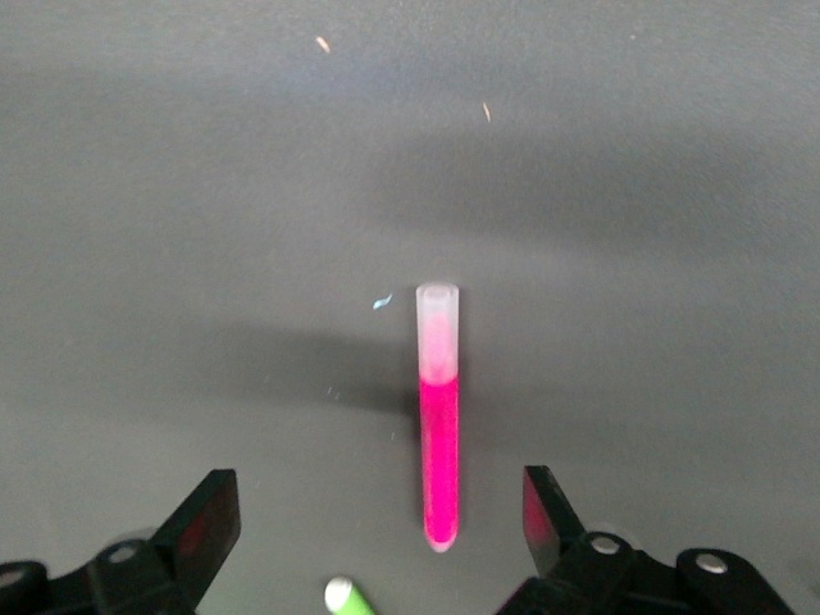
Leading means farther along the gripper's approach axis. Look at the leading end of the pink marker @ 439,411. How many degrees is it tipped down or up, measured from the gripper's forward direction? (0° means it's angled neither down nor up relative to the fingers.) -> Down by 69°.
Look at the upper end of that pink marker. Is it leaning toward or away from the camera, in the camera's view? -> Toward the camera.
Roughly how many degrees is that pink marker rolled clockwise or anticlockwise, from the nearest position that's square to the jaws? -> Anticlockwise by 1°.
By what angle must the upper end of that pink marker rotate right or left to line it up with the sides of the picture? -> Turn it right by 1°.
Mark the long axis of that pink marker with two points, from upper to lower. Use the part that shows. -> 436,283 and 442,551
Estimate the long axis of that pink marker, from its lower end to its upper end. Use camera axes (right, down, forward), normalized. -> x=-0.04, y=-0.91, z=-0.42
